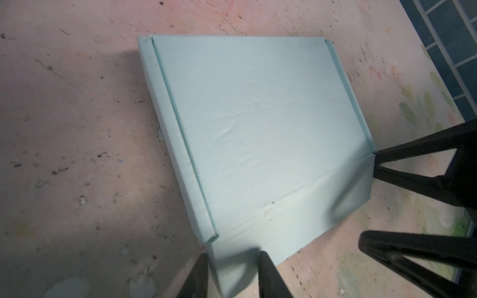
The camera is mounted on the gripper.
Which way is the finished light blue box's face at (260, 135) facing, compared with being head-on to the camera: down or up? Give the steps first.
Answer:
Normal (right, down, forward): x=0.39, y=-0.28, z=-0.87
Result: Up.
